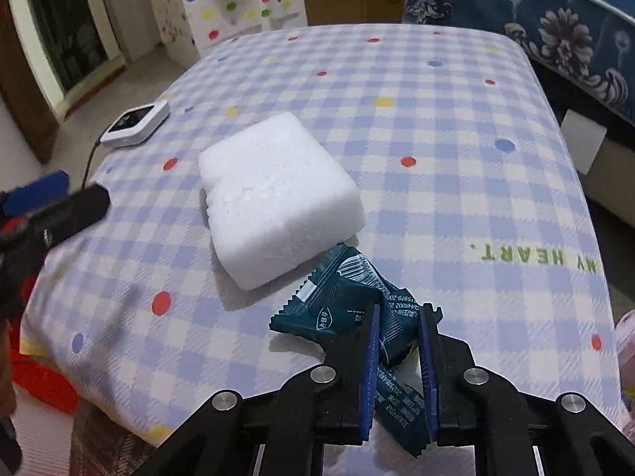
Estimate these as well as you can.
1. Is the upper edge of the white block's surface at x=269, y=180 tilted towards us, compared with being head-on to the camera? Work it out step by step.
Normal (right, down, forward): [-0.24, -0.57, -0.78]
Result: no
